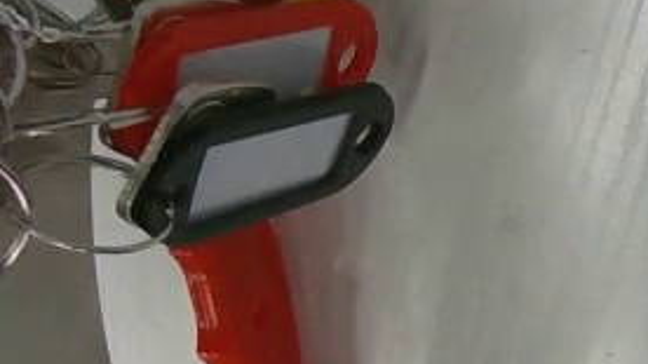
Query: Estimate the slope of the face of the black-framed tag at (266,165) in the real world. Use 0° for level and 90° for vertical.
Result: 84 degrees
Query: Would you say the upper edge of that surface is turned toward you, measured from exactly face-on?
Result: Yes
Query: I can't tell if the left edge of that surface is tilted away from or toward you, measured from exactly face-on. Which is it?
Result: Toward me
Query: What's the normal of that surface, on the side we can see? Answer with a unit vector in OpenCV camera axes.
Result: [0.67, 0.53, -0.51]
